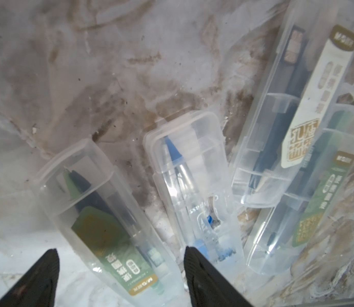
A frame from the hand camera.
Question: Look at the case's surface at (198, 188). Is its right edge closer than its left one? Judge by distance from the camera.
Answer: no

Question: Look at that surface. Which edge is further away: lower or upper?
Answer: lower

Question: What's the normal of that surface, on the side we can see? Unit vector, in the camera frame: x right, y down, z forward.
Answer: [0.46, 0.27, -0.85]

